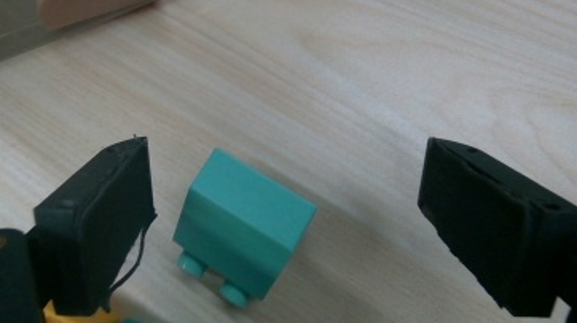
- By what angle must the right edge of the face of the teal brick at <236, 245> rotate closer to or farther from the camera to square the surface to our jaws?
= turn it farther from the camera by 22 degrees
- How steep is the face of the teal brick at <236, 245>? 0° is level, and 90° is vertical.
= 41 degrees
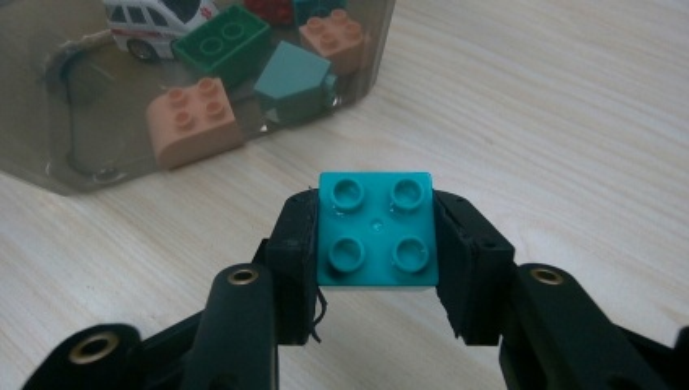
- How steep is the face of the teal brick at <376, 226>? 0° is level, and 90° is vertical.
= 4 degrees
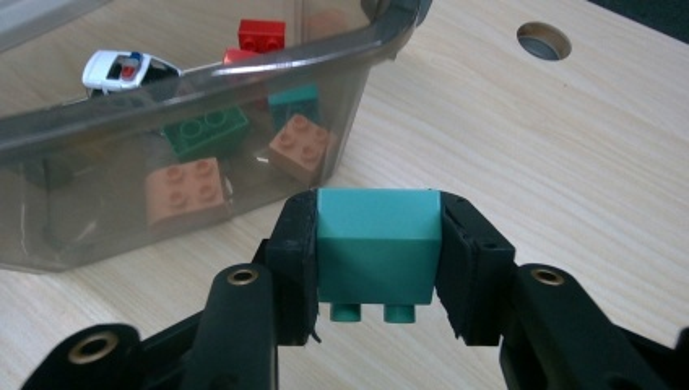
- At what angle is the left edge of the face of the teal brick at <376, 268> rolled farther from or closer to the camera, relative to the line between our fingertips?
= farther from the camera by 3 degrees
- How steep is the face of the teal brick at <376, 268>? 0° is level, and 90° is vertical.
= 47 degrees
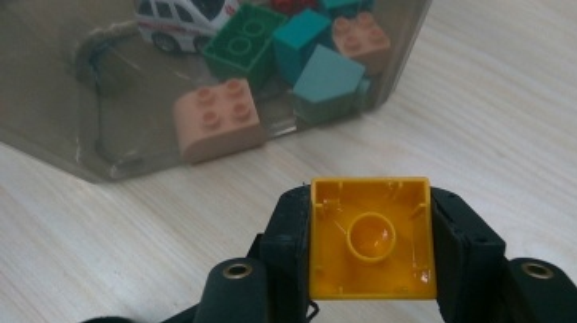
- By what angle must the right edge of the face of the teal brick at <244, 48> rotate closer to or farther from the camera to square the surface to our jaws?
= turn it closer to the camera by 20 degrees
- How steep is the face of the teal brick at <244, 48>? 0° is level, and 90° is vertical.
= 84 degrees
